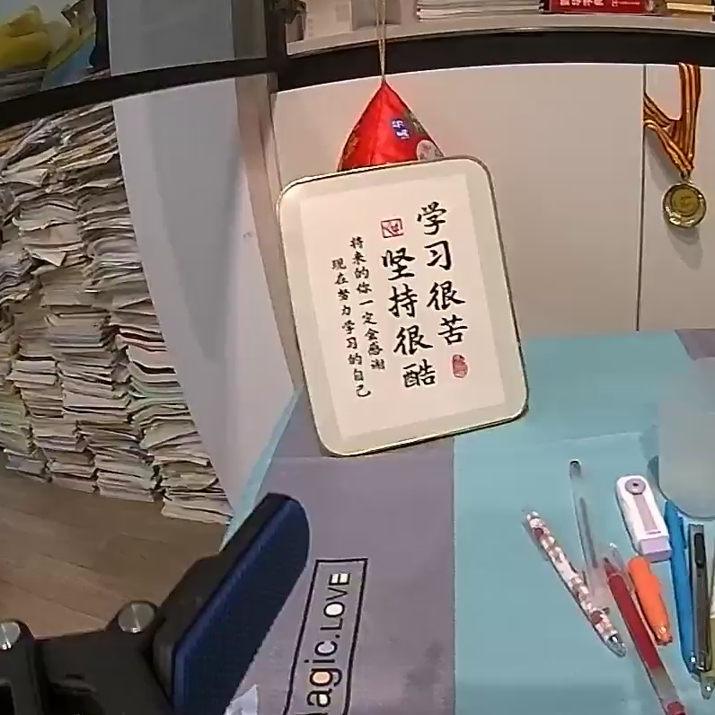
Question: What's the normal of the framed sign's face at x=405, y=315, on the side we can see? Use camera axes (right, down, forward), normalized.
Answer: x=-0.02, y=0.04, z=-1.00

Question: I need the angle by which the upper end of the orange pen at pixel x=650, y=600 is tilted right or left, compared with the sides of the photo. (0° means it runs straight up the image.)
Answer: 20° left

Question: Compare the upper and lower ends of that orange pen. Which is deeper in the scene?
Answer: The upper end

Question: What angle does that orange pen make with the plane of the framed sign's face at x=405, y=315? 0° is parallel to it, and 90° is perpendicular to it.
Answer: 59°

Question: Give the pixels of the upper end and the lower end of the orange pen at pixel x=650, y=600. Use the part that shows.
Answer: x=635, y=556 and x=666, y=644

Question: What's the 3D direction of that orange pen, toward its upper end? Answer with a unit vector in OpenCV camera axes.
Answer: x=0.12, y=-0.53, z=0.84

